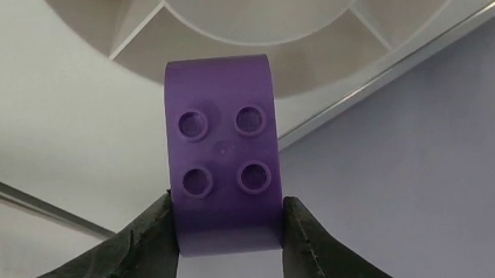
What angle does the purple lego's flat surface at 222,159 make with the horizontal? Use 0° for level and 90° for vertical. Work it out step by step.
Normal (right, down, forward): x=0.06, y=-0.06, z=-1.00
Up: x=0.07, y=0.73, z=-0.68
Result: 50°
